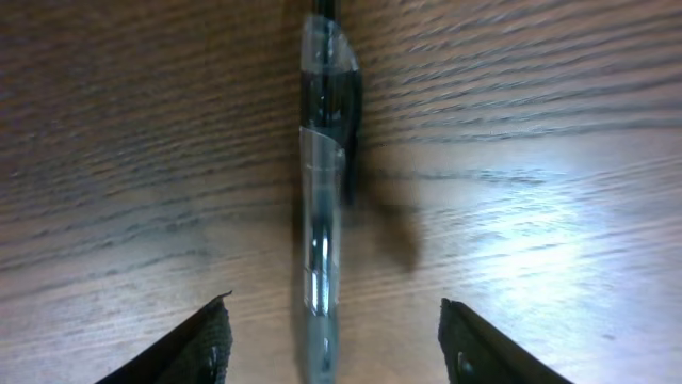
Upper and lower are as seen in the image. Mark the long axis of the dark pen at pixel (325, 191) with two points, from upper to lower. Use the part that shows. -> (332, 0) and (318, 383)
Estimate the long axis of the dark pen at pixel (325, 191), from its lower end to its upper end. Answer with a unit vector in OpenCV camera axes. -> [0.05, -0.91, -0.41]
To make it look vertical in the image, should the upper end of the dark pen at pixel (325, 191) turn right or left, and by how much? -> Turn it left by 2°
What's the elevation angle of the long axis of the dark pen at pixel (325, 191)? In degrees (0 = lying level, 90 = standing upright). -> 0°
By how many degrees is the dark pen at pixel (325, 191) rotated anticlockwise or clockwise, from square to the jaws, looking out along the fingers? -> Clockwise by 2°
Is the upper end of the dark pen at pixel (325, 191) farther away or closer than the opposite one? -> Closer
